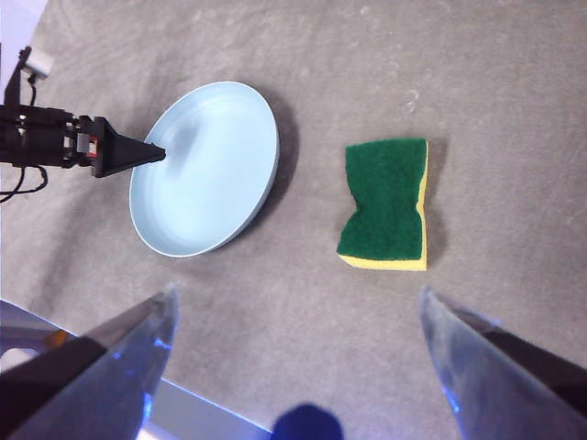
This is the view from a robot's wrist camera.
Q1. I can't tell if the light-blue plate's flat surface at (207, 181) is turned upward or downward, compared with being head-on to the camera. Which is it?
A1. upward

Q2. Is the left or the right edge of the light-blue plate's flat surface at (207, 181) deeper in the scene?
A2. the left edge

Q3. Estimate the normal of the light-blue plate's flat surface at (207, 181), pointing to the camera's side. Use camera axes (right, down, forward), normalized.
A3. x=-0.48, y=-0.27, z=-0.83

